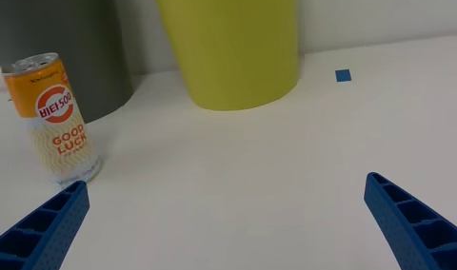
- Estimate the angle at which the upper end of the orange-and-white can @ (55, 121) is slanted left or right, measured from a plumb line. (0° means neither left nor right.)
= left by 1°
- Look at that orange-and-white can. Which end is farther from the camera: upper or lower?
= the lower end
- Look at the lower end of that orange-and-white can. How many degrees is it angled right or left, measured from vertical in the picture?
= right by 23°
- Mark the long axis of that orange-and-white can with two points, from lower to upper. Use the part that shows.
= (82, 184) and (27, 57)
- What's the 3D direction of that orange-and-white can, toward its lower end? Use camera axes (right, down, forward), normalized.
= [0.20, 0.84, 0.51]
